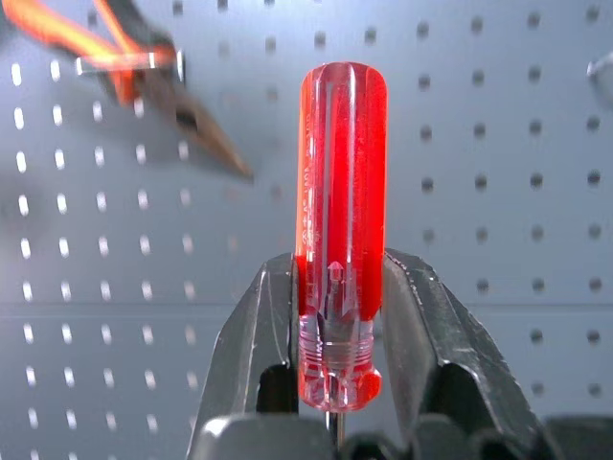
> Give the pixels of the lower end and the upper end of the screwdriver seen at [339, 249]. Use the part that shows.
[332, 444] and [344, 62]
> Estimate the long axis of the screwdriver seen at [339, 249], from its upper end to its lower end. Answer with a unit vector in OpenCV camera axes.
[-0.03, 1.00, -0.02]
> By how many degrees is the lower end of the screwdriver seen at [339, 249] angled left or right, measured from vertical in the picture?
2° left.
